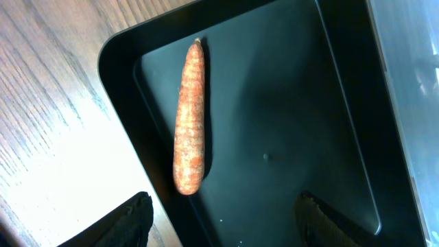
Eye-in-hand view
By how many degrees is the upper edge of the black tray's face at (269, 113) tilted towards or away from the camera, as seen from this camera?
towards the camera by 8°
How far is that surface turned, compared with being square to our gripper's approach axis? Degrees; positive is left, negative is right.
-2
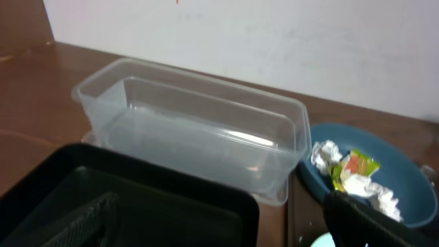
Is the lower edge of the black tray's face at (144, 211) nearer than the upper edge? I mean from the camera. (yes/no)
yes
